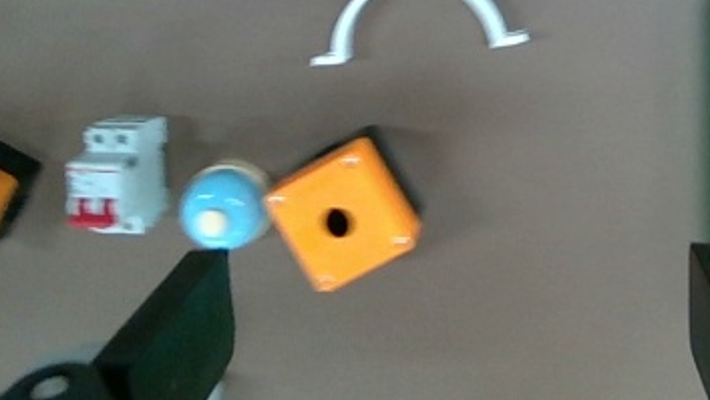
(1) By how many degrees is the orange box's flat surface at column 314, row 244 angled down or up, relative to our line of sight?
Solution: 25° down
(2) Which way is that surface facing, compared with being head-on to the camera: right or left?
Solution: Left
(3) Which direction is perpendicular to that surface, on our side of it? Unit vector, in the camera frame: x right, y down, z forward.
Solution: x=-0.24, y=0.36, z=-0.90
